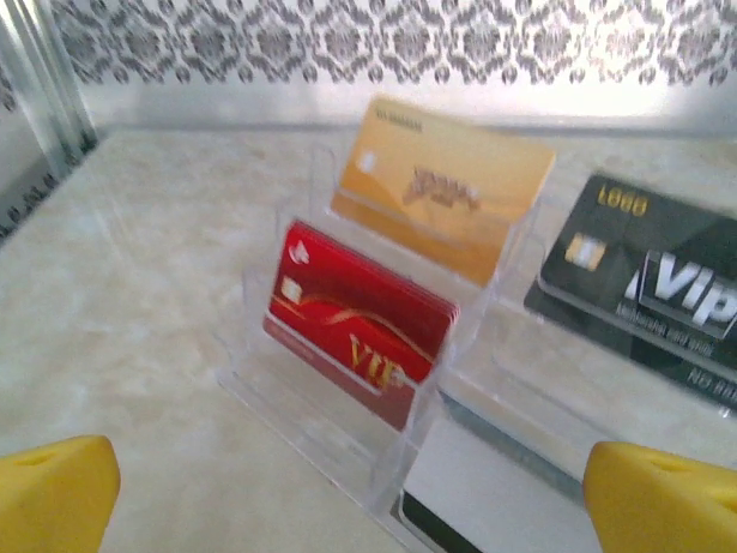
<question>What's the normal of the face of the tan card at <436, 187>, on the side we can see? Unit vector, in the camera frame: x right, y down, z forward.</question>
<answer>(-0.50, -0.05, -0.86)</answer>
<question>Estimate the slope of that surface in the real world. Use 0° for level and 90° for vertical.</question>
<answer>52 degrees</answer>
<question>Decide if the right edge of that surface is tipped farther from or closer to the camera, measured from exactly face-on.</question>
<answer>closer to the camera</answer>
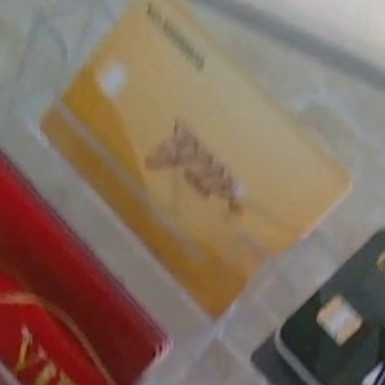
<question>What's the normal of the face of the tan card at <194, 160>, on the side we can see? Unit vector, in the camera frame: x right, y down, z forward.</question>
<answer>(-0.33, -0.18, -0.93)</answer>
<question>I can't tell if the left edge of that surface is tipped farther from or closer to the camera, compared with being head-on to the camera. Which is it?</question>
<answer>farther from the camera</answer>
